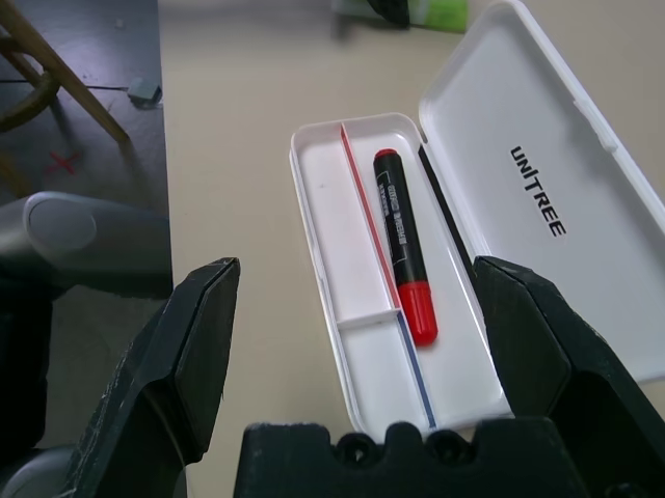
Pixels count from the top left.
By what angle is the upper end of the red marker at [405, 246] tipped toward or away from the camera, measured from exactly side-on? 25 degrees away from the camera.
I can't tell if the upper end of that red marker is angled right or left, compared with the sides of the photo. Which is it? Left.
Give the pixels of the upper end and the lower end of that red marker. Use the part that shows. [385, 149] and [424, 345]
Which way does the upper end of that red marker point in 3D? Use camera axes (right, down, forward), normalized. (-0.11, -0.90, 0.41)
